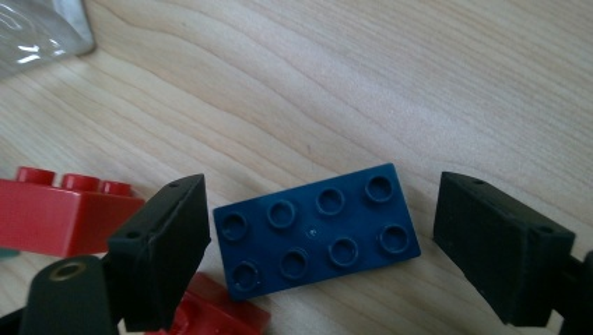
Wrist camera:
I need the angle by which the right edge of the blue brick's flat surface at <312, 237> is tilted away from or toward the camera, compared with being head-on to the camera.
toward the camera by 1°
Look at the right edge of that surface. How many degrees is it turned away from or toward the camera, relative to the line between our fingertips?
toward the camera by 5°
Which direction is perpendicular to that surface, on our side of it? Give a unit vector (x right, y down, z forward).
(-0.07, -0.18, -0.98)
